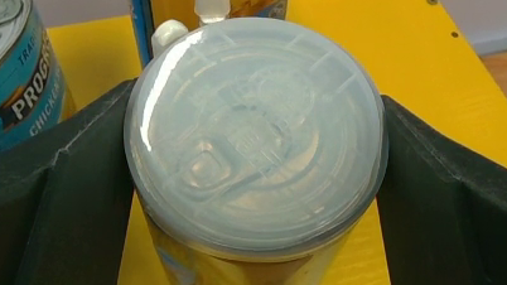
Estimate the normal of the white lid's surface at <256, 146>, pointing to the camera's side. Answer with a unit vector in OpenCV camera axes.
[0.03, -0.38, -0.92]
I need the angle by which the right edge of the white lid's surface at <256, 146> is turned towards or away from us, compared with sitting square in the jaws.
away from us by 2 degrees
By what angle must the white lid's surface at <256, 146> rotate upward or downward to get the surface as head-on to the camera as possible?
turn it downward by 22 degrees
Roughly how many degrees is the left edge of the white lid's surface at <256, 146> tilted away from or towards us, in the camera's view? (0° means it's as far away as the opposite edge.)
towards us by 2 degrees
